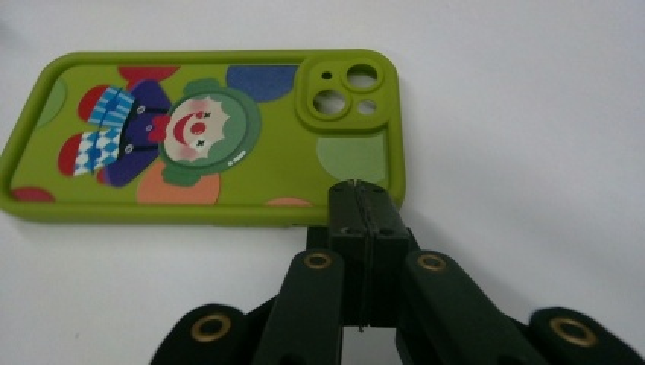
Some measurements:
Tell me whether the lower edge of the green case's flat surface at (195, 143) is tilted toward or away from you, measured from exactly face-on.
Toward

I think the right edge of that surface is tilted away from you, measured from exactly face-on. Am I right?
No

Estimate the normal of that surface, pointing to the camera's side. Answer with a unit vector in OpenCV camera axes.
x=-0.07, y=-0.38, z=-0.92

